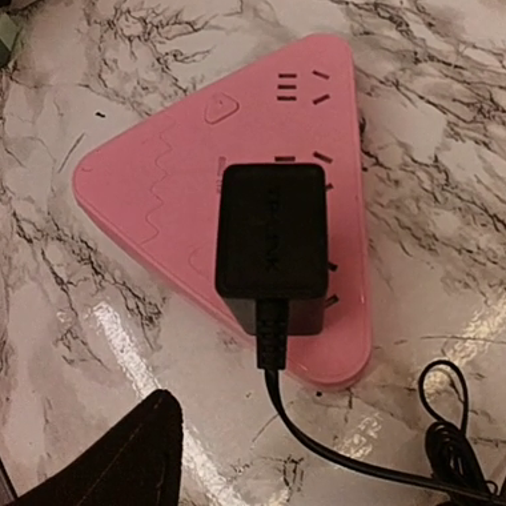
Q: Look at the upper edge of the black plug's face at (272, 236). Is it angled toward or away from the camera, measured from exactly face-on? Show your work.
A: Normal (right, down, forward): (-0.13, -0.36, -0.92)
Result: away
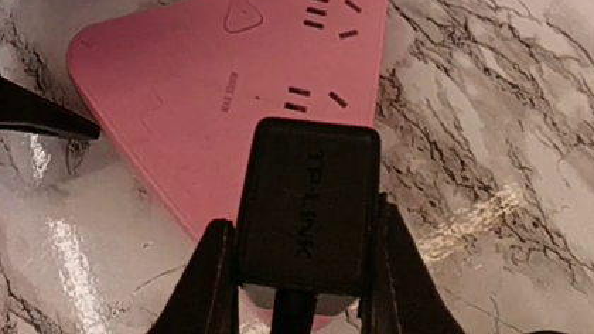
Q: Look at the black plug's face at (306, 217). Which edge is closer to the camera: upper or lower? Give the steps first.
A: Normal (right, down, forward): (-0.03, -0.37, -0.93)
Result: lower
